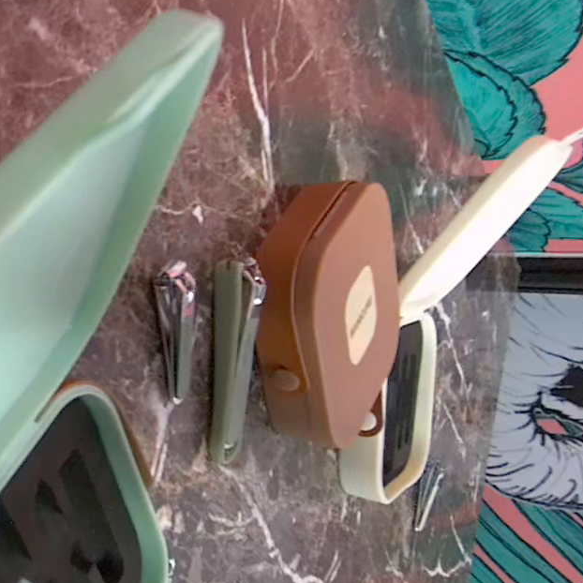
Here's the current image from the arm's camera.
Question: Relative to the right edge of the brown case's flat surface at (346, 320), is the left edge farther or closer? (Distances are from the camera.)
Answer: closer

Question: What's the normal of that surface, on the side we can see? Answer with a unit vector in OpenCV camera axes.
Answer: x=0.94, y=0.06, z=-0.34

